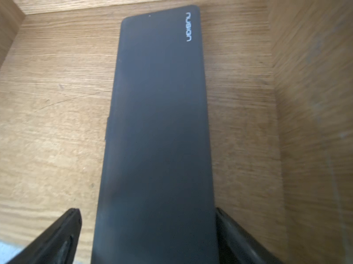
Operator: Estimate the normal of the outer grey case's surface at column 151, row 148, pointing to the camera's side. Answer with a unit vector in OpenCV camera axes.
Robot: (0.00, -0.32, -0.95)
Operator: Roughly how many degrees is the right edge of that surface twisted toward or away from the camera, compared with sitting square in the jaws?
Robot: 11 deg toward the camera
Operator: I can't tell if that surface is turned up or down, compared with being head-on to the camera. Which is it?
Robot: up
